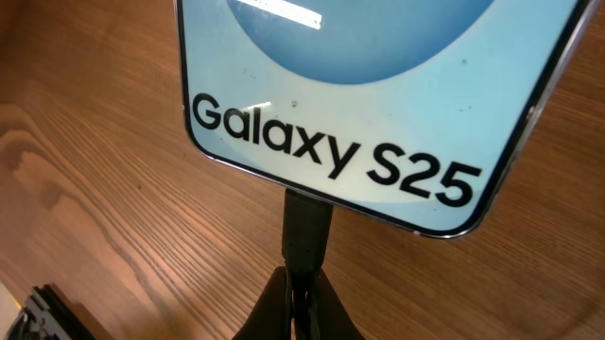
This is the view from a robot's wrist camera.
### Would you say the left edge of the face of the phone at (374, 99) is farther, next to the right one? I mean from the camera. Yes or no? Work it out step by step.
Normal (right, down, forward): (-0.39, 0.36, -0.85)
Result: Yes.

